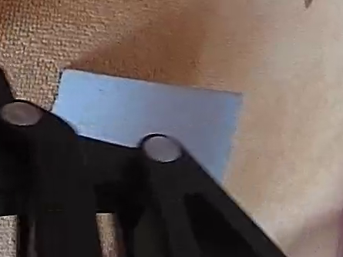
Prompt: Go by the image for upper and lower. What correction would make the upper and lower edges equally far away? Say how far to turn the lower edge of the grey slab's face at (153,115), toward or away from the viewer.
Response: turn it 1 degree toward the viewer

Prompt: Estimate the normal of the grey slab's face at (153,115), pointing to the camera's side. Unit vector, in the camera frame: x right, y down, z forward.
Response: [0.01, 0.05, -1.00]

